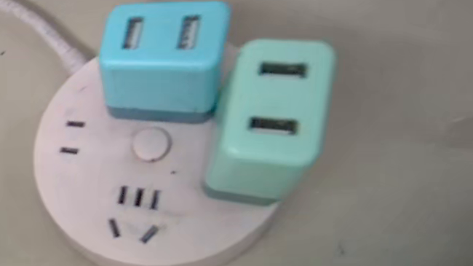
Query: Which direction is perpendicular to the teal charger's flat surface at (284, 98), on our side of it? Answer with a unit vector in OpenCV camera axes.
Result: [0.15, -0.38, -0.91]
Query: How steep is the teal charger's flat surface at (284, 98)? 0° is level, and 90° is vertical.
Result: 4 degrees
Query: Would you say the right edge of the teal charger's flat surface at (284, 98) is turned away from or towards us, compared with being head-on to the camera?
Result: away
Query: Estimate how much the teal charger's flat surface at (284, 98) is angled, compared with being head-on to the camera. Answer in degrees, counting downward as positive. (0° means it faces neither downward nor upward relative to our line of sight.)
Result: -26
